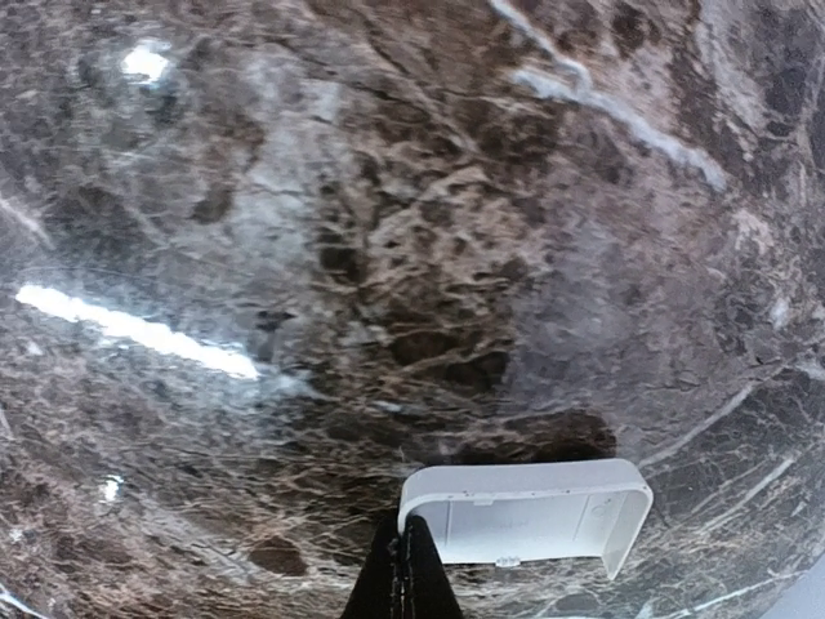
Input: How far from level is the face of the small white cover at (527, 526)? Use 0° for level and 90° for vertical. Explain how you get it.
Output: Normal (right, down, forward): x=0.02, y=0.37, z=-0.93
Up: x=0.07, y=0.38, z=-0.92
Result: 3 degrees
